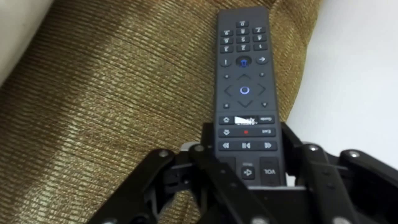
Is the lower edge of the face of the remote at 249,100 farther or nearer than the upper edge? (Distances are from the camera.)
Nearer
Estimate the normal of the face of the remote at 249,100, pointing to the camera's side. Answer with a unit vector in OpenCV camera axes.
x=-0.19, y=-0.44, z=-0.88
